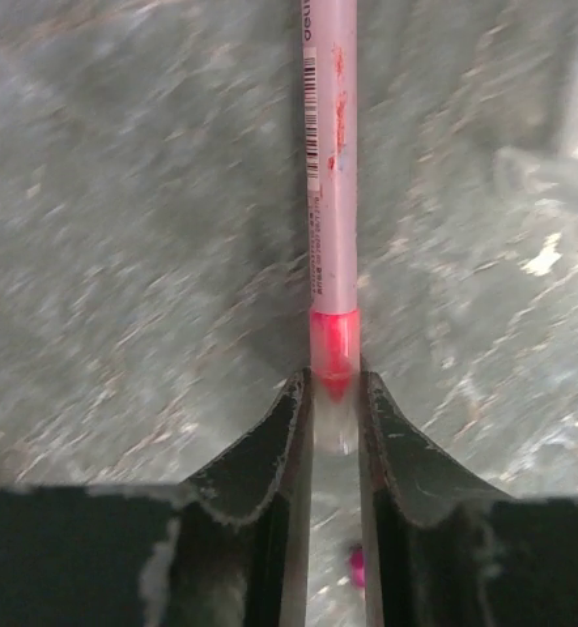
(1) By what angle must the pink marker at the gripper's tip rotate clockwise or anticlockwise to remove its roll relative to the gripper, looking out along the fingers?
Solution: Turn it 1° clockwise.
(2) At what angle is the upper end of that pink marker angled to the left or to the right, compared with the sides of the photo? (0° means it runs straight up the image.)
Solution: 1° to the left.
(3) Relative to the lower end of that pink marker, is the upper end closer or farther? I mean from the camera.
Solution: Closer.
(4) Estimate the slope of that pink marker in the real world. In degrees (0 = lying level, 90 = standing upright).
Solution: 0°.
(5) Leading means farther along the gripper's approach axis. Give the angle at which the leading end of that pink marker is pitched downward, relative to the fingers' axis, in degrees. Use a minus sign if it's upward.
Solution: -61
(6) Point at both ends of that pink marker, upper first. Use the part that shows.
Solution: (328, 0) and (338, 451)
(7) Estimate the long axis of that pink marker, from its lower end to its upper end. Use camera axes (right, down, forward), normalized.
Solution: [-0.05, -0.93, -0.36]
